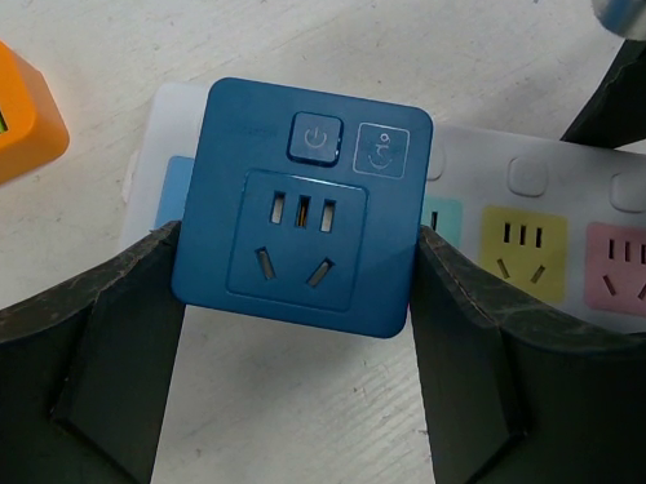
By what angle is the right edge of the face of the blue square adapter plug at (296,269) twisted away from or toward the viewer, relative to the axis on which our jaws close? 0°.
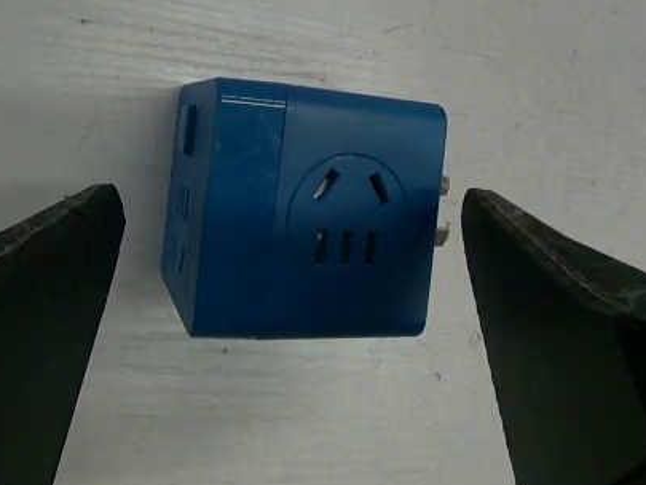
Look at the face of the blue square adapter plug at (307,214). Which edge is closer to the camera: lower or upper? The upper edge.
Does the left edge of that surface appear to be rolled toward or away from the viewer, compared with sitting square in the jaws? Toward the viewer.
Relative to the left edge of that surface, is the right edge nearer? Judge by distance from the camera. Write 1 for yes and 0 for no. 0
